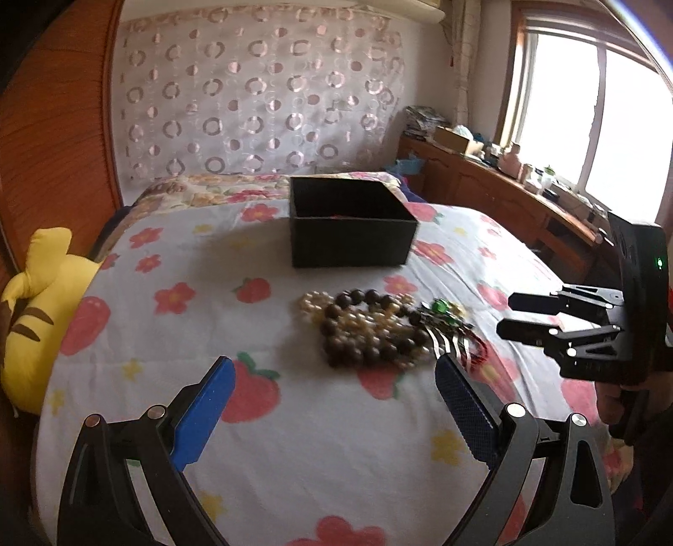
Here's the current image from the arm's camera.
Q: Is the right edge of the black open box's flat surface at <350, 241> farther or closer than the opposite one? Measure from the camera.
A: farther
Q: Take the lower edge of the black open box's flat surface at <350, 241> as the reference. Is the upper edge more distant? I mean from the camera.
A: no
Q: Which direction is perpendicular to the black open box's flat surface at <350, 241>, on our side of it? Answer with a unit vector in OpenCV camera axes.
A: (0.19, 0.62, -0.76)
